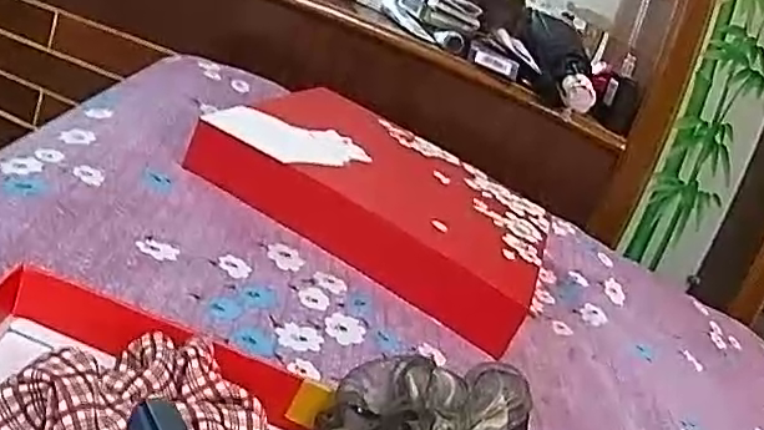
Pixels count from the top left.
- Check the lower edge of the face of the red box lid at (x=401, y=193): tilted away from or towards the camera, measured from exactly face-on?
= Towards the camera.
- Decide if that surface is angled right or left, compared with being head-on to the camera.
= Right.
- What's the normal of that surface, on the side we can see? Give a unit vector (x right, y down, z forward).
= (0.42, -0.85, -0.33)
